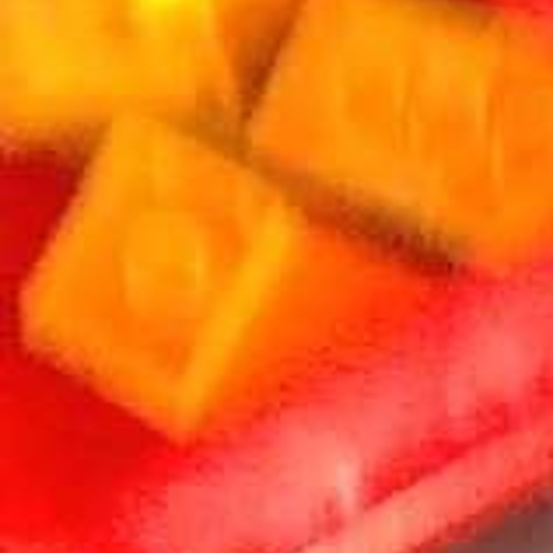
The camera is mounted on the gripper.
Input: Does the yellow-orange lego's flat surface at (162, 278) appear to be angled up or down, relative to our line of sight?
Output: up
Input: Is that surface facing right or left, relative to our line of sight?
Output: left
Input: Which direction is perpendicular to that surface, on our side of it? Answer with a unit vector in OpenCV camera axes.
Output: x=-0.64, y=-0.26, z=-0.73
